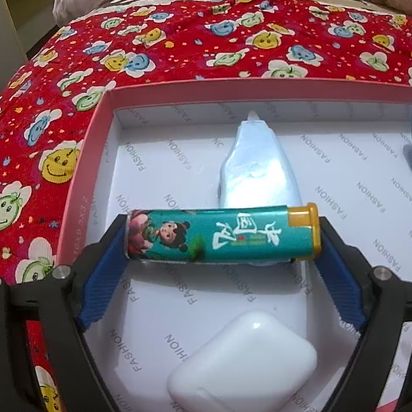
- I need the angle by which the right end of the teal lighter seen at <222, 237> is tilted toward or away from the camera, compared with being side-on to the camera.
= toward by 5°
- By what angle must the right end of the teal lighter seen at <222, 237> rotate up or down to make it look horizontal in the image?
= turn it down by 1°
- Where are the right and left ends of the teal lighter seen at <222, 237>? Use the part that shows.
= <320, 231> and <125, 235>
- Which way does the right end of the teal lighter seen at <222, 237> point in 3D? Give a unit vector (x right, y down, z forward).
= x=0.99, y=-0.02, z=-0.14
